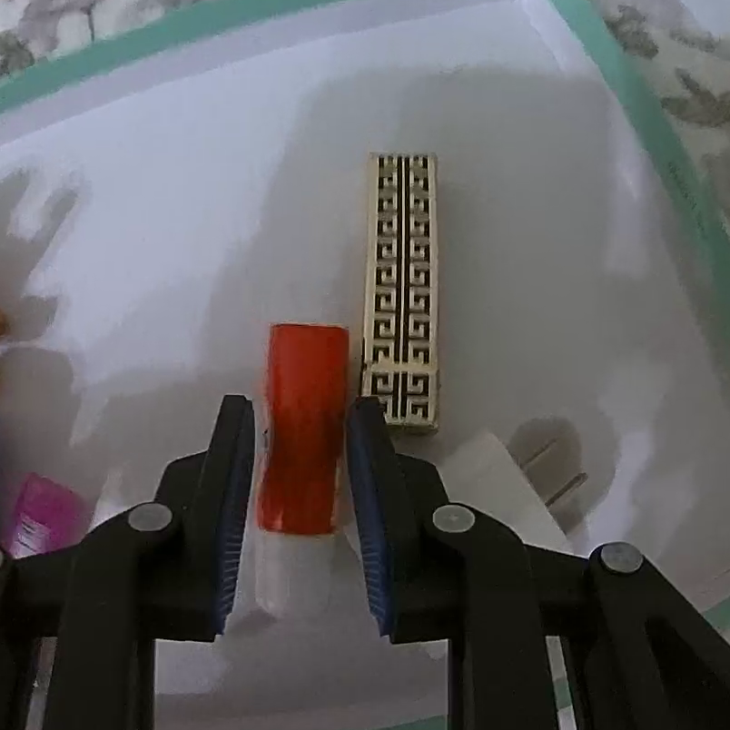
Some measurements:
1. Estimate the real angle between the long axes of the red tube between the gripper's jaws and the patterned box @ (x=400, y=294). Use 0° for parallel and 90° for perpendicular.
5°
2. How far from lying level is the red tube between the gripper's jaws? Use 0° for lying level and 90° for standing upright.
4°
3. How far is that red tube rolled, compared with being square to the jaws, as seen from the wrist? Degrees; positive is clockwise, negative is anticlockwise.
5
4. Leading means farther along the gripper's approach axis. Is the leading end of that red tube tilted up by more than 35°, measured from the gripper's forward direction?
yep
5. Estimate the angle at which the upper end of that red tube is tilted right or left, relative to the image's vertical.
right by 4°
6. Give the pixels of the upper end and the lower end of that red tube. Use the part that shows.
(x=311, y=322) and (x=296, y=537)
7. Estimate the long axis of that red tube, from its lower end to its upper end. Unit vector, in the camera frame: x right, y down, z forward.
(0.04, -0.99, 0.14)
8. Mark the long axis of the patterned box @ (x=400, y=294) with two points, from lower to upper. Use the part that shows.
(x=396, y=435) and (x=399, y=152)
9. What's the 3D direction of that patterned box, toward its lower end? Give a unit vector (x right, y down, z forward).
(-0.04, 0.98, -0.22)
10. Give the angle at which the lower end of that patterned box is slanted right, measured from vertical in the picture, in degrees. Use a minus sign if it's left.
-1
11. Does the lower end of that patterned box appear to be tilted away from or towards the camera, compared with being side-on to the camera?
towards the camera
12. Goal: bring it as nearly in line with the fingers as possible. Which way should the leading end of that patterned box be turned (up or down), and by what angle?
turn it down by 53°
